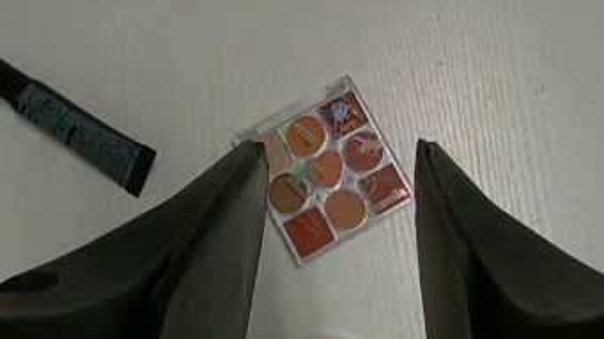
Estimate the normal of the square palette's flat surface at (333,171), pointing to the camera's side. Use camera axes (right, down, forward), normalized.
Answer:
x=-0.05, y=-0.14, z=-0.99
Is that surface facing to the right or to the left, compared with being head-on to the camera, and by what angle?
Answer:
0°
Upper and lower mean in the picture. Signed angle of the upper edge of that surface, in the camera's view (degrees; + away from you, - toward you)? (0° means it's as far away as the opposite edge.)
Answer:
8
